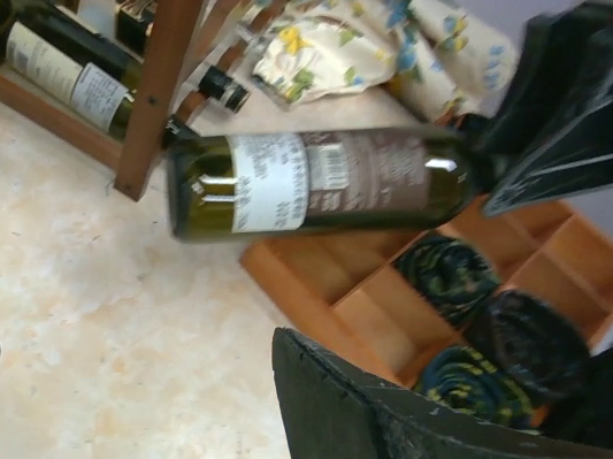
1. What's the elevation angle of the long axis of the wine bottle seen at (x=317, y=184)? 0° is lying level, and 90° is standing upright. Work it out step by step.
Ends: left (x=168, y=194); right (x=499, y=172)
Axis, right to left (right, down, forward): (-0.92, 0.06, -0.39)
Up: (0.45, -0.53, -0.72)
Result: 9°.
